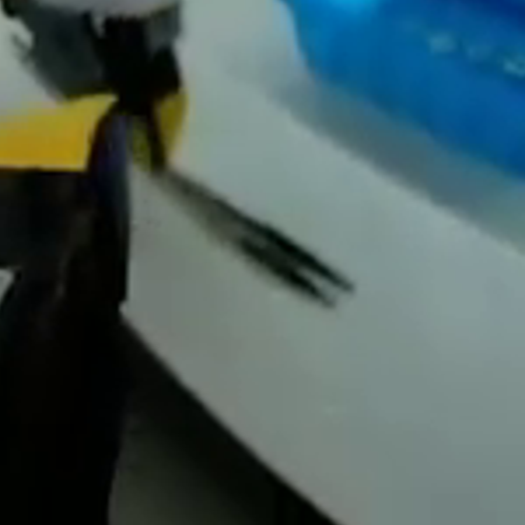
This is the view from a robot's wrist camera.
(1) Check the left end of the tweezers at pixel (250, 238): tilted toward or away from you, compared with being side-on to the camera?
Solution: Away from me
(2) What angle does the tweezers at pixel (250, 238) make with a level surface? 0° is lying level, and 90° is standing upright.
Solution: 0°
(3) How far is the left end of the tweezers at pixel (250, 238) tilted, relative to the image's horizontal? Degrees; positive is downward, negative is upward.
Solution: -34
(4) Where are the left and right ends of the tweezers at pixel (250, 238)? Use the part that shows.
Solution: (159, 171) and (345, 297)
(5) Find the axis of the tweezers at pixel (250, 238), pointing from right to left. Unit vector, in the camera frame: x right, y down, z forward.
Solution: x=-0.70, y=-0.50, z=0.51
